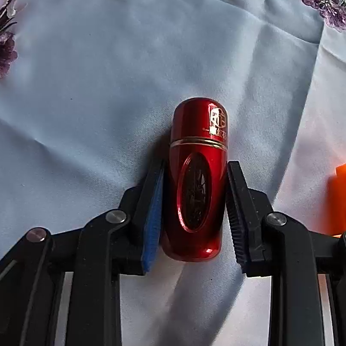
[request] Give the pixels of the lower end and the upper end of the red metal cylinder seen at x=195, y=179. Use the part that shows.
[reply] x=190, y=261 and x=200, y=97
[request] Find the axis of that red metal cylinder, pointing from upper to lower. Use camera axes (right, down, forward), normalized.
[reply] (-0.08, 0.99, -0.09)
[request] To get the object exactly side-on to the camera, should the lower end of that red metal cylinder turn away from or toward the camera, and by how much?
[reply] turn it away from the camera by 5°
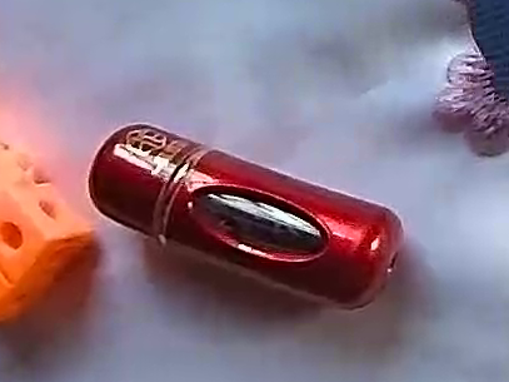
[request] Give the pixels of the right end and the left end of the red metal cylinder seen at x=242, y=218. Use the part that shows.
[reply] x=392, y=268 and x=96, y=155
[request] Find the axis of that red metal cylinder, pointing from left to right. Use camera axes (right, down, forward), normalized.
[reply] (0.89, 0.36, -0.29)
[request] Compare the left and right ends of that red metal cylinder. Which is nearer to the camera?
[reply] right
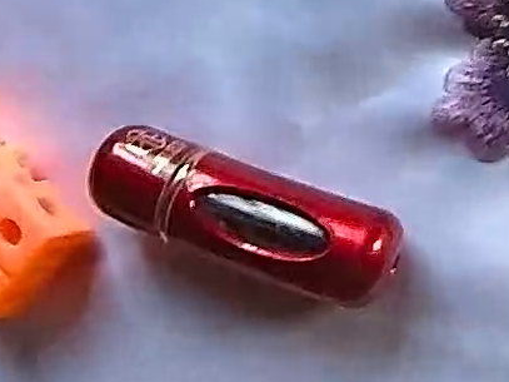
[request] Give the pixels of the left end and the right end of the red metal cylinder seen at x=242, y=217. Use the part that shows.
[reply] x=95, y=154 and x=395, y=266
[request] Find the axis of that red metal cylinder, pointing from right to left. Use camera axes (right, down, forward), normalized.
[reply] (-0.90, -0.35, 0.27)
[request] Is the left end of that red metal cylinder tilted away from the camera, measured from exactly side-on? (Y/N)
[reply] Y
